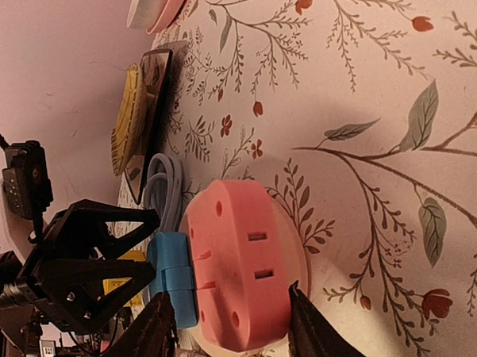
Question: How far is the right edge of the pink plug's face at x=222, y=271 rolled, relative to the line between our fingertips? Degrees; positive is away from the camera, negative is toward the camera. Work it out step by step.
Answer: Normal (right, down, forward): (-0.87, -0.05, -0.49)
Line between the fingertips: (1.00, -0.03, 0.04)
Result: -63

